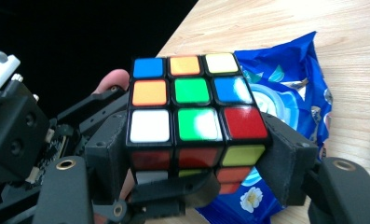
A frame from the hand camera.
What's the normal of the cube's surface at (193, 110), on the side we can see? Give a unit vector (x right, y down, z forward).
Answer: [0.05, -0.60, -0.80]
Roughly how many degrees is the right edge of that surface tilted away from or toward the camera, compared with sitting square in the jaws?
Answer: 0°
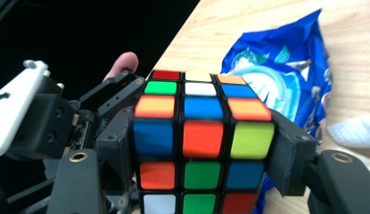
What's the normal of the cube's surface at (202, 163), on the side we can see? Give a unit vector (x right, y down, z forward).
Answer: [0.05, 0.38, -0.92]
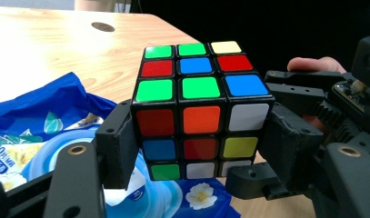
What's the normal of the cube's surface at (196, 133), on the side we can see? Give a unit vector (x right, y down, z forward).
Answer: [0.03, 0.59, -0.81]
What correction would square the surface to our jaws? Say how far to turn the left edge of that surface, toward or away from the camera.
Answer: 0°
